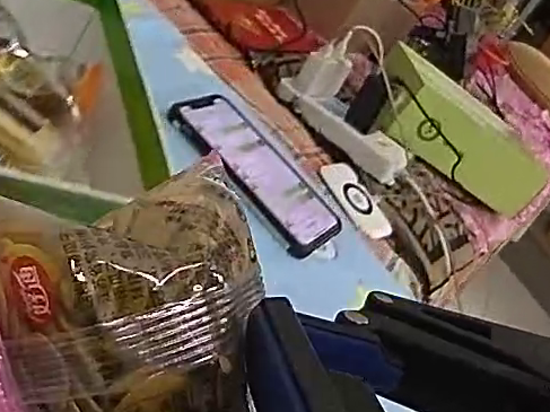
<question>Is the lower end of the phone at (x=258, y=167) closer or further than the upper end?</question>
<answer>closer</answer>
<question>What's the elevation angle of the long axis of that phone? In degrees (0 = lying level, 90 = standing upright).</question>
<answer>0°</answer>
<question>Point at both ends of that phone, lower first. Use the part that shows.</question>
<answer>(x=326, y=244) and (x=188, y=91)</answer>
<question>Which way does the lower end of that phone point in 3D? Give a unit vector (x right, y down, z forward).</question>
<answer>x=0.66, y=0.73, z=-0.17</answer>
